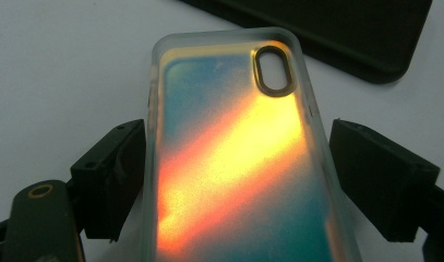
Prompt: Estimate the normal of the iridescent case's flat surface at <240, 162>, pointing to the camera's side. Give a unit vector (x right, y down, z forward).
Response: x=-0.03, y=-0.36, z=-0.93

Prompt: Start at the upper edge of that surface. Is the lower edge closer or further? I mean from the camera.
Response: closer

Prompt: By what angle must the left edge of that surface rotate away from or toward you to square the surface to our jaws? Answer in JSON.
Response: {"turn": "toward", "degrees": 4}

